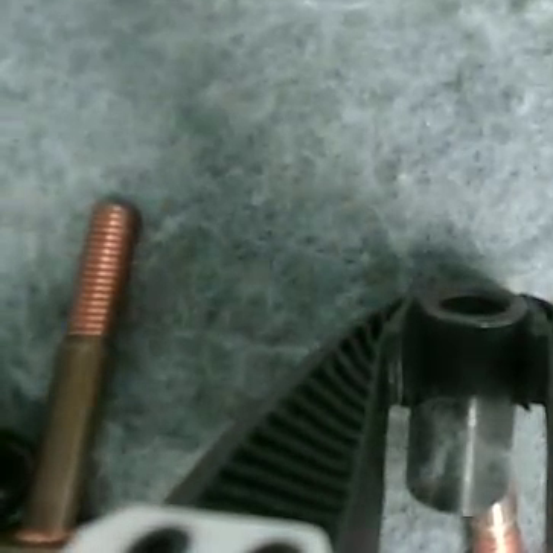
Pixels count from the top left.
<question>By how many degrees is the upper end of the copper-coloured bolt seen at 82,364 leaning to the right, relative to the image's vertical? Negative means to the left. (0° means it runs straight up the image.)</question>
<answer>12</answer>
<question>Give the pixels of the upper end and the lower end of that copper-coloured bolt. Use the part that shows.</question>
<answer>118,203 and 45,544</answer>
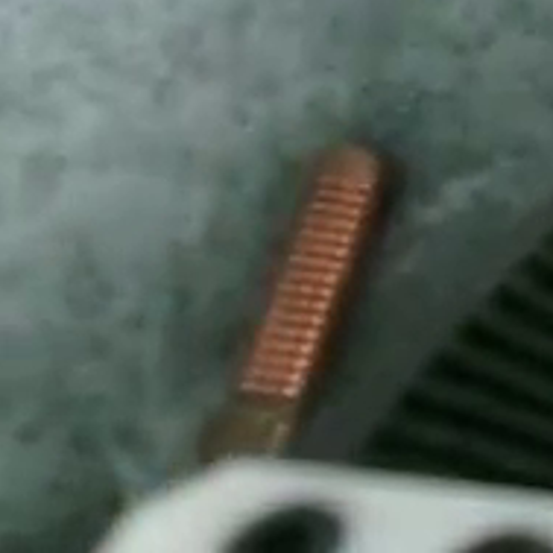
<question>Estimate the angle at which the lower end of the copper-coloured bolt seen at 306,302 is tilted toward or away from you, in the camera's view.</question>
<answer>toward by 1 degree</answer>
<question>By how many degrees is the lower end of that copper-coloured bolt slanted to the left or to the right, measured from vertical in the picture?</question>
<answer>left by 21 degrees</answer>
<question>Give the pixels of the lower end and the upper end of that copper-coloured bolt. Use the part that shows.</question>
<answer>244,468 and 364,149</answer>
